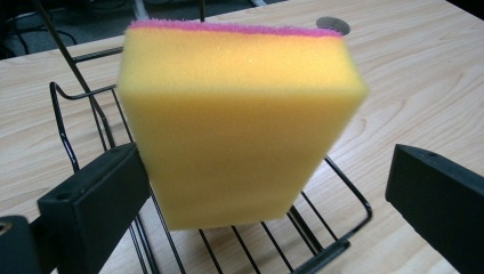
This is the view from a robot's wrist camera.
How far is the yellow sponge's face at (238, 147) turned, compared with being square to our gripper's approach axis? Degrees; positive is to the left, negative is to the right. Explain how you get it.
Normal (right, down, forward): x=0.09, y=0.79, z=-0.61
Fingers: x=0.00, y=-0.30, z=0.95
Result: -6
